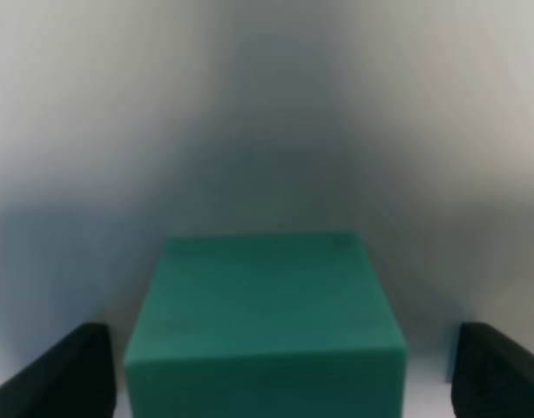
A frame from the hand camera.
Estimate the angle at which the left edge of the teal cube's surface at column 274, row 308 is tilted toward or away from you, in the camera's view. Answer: 2 deg away
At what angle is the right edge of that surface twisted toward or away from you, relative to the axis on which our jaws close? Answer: 0 deg
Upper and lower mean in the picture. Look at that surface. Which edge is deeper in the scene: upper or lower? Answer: Upper
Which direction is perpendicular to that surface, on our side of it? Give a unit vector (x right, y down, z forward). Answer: [-0.02, -0.92, -0.39]
